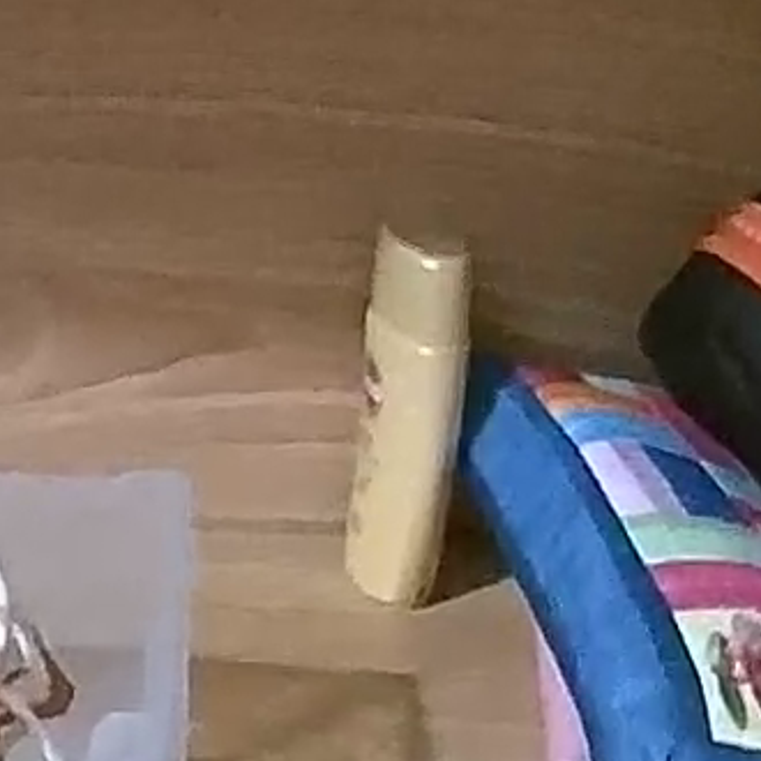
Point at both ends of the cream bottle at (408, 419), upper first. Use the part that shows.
(420, 235) and (387, 603)
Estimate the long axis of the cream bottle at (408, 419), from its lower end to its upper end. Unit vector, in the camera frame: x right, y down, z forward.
x=0.10, y=-0.93, z=-0.34
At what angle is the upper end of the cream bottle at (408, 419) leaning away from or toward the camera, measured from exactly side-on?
Toward by 22°.
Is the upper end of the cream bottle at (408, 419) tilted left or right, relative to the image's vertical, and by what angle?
Right by 5°.
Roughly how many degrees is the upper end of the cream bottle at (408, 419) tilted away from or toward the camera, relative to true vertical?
0°.
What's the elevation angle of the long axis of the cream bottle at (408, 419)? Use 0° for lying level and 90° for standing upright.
89°.
